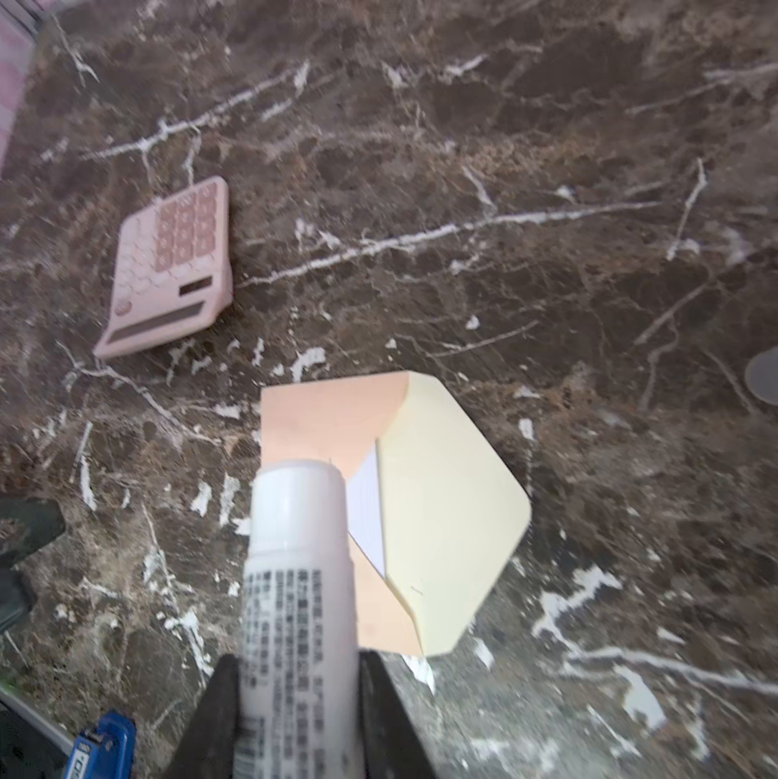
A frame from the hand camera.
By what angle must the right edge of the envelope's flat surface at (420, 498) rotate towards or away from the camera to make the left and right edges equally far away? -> Turn it away from the camera by 10°.
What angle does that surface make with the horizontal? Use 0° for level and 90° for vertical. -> 1°.
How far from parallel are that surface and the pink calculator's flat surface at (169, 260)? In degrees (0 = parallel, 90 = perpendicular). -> 8°.
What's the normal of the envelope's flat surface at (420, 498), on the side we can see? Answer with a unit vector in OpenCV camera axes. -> (-0.24, -0.16, -0.96)
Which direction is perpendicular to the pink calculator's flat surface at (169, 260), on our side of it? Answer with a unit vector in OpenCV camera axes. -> (-0.24, -0.30, -0.92)
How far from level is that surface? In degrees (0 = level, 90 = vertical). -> 7°.
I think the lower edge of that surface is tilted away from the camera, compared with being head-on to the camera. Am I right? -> No.
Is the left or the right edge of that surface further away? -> The left edge.
